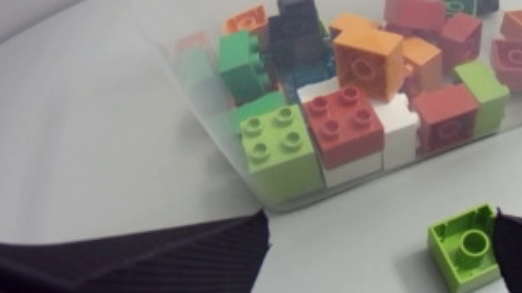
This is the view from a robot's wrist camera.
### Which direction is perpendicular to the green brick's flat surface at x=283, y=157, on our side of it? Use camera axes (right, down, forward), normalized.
x=0.15, y=0.75, z=-0.64

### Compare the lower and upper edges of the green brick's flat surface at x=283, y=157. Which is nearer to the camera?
upper

